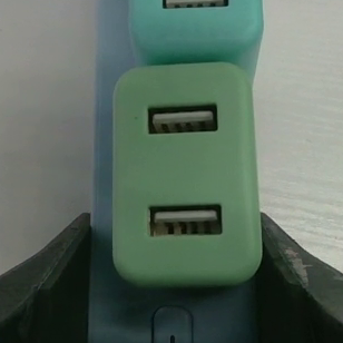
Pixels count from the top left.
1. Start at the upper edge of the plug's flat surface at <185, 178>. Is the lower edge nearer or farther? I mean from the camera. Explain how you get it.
Normal (right, down, forward): x=-0.04, y=-0.17, z=-0.98
Result: Nearer
